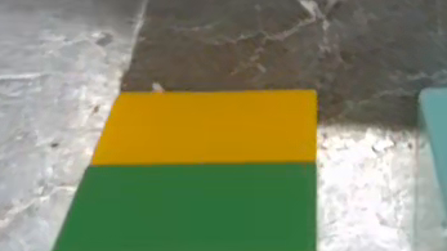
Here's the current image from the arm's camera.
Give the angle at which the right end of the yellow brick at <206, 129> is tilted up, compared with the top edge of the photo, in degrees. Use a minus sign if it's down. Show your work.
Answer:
Ends: right <317, 125>; left <92, 133>
Result: 2
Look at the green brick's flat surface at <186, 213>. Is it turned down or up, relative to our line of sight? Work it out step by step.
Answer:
Normal (right, down, forward): [0.01, -0.84, -0.54]
Result: Up.
